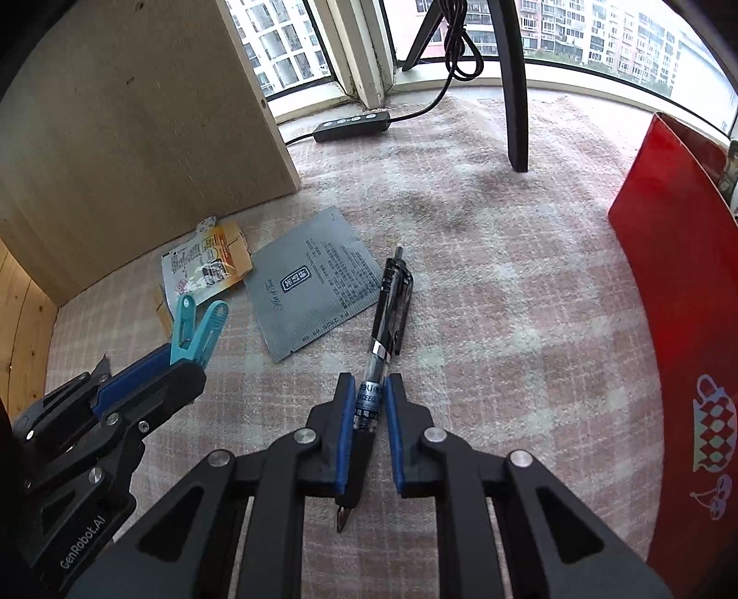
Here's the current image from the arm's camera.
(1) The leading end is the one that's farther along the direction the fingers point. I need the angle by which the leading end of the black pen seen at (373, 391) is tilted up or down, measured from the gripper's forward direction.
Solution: 56 degrees up
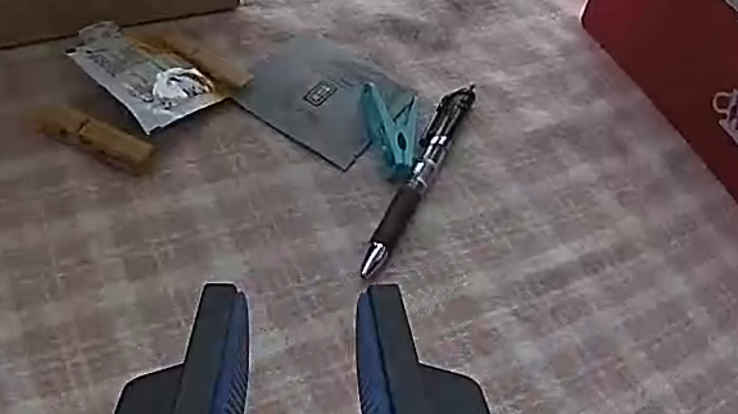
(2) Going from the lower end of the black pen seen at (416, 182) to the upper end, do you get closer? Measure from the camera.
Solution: no
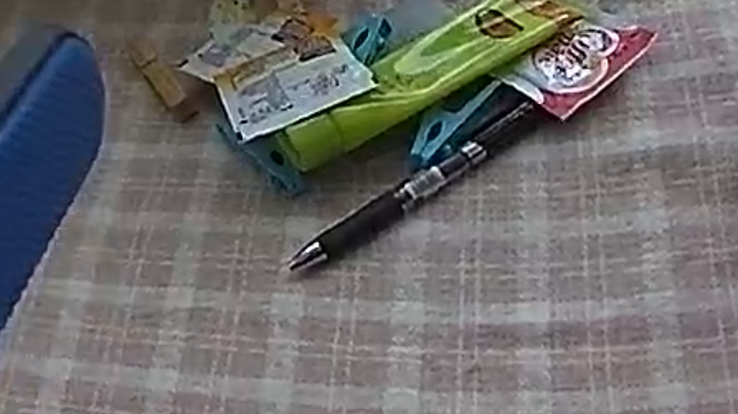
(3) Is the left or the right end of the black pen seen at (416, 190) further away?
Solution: right
